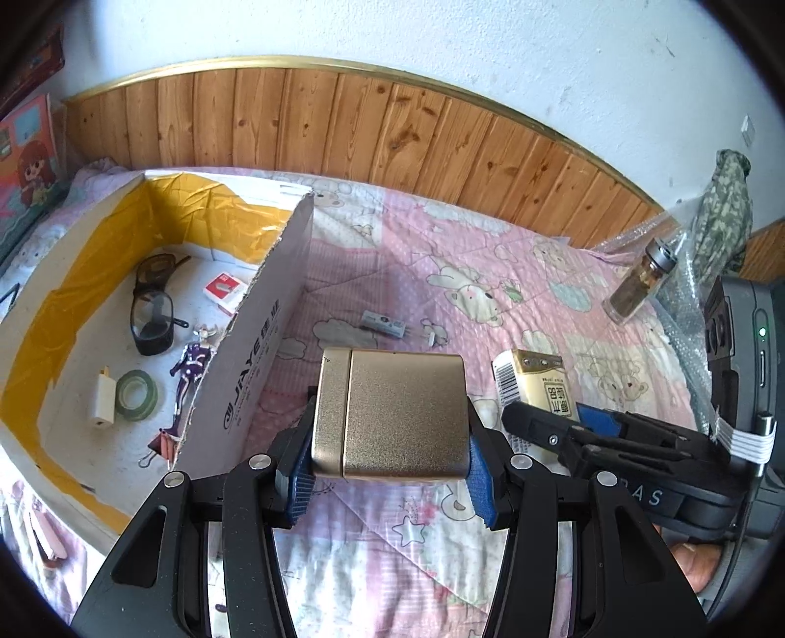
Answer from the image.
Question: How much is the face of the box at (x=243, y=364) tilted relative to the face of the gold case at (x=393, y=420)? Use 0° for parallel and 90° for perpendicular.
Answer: 82°

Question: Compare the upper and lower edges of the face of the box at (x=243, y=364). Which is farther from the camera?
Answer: the lower edge

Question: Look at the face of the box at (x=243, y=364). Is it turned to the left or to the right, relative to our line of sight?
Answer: to the right

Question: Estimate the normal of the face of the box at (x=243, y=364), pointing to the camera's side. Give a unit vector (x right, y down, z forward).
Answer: (0.96, 0.24, 0.13)

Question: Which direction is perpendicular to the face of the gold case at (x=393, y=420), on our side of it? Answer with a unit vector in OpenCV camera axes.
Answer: (0.11, -0.54, -0.84)

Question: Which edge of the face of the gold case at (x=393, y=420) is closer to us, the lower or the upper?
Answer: the lower edge

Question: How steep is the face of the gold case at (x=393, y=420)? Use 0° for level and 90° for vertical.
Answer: 11°

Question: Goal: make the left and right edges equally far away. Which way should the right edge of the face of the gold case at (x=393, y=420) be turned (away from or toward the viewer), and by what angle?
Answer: turn it toward the viewer by 6°

